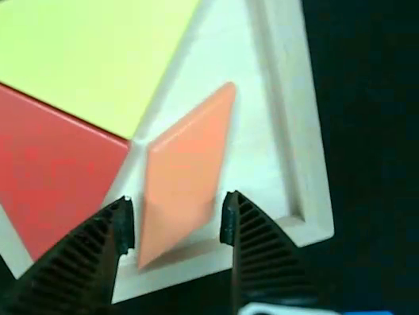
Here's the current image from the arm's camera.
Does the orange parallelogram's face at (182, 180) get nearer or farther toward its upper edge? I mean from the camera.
Nearer
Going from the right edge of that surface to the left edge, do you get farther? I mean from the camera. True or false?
False
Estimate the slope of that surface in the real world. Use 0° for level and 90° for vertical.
2 degrees
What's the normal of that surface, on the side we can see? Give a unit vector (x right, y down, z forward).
[0.21, 0.37, -0.91]
